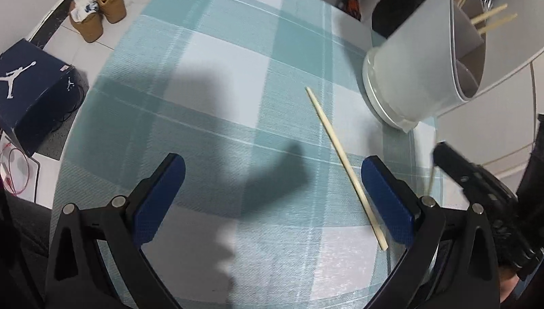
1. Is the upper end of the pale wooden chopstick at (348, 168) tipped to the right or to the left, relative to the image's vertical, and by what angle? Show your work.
Ends: upper (306, 87); lower (385, 250)
Result: To the left by 26°.
